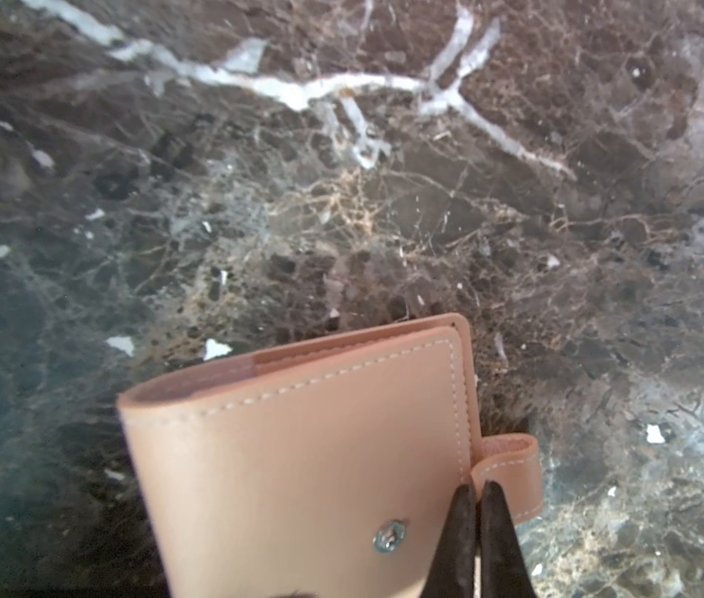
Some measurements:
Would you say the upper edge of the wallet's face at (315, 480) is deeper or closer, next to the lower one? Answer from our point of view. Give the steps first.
Normal (right, down, forward): x=0.07, y=0.08, z=-0.99
Result: Closer
